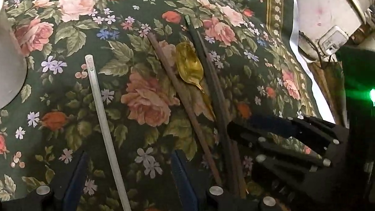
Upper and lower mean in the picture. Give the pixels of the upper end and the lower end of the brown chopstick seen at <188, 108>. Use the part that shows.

<149, 33> and <220, 186>

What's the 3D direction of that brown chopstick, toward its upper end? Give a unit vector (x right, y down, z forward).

(-0.43, -0.89, 0.18)

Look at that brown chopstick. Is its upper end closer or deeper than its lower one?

deeper

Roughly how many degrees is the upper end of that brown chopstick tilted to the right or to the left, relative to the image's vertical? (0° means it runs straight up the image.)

25° to the left

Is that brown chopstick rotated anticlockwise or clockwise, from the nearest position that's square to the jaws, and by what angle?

25° anticlockwise

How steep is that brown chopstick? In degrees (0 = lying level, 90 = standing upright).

1°

